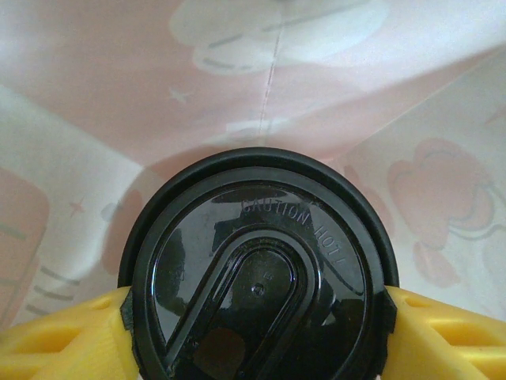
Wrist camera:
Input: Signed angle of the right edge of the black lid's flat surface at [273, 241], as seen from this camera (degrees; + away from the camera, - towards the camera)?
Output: 4
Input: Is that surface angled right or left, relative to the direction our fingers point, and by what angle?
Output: 2 deg right
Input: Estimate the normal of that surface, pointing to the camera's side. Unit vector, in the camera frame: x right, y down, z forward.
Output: x=0.00, y=-0.23, z=-0.97
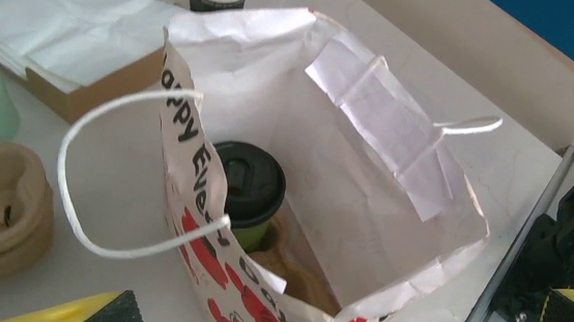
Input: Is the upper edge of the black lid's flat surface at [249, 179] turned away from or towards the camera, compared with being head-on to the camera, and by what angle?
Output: 36 deg away
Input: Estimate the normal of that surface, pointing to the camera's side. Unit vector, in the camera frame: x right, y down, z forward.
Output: x=0.16, y=-0.62, z=-0.77
